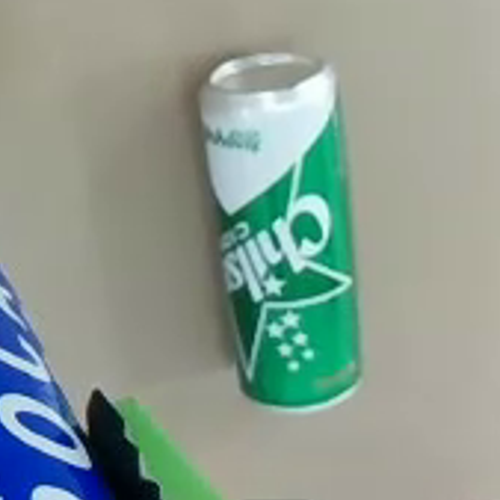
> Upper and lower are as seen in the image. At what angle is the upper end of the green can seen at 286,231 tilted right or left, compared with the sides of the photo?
7 degrees left
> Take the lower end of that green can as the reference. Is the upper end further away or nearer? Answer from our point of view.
nearer
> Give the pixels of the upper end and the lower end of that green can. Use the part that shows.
261,52 and 303,411
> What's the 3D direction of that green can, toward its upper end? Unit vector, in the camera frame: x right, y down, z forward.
x=-0.12, y=-0.90, z=-0.42
